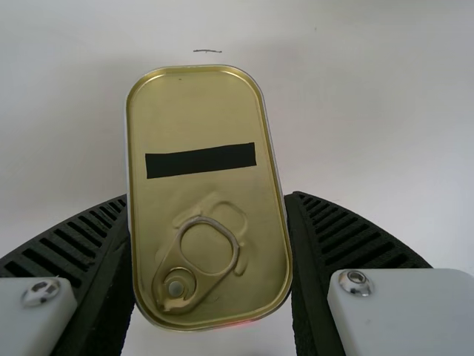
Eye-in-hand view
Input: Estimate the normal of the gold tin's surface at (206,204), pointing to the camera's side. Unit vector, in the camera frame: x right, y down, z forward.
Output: [0.13, -0.17, -0.98]
